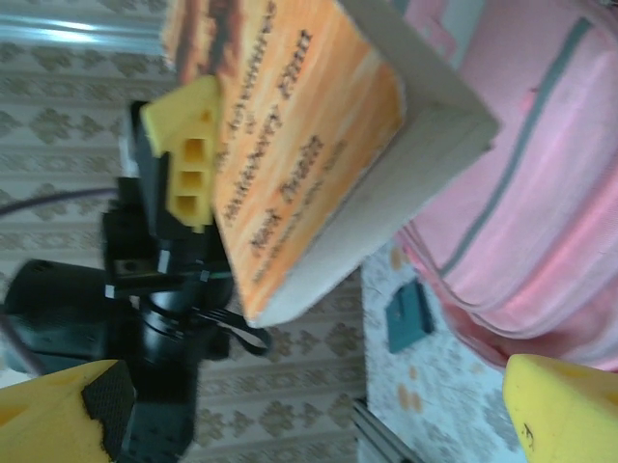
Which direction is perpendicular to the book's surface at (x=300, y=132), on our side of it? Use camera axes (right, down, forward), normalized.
[-0.83, 0.06, -0.55]

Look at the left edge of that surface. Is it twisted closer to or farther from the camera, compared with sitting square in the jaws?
Farther

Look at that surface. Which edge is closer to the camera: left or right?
Right

